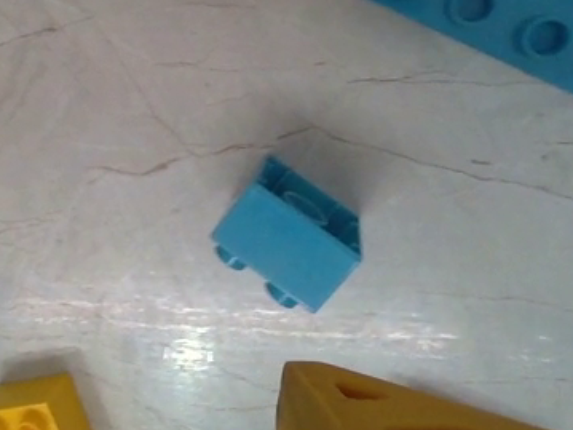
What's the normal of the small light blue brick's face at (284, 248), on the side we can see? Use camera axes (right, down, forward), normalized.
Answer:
[-0.10, 0.31, -0.95]
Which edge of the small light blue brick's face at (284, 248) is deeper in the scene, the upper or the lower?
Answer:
The lower edge
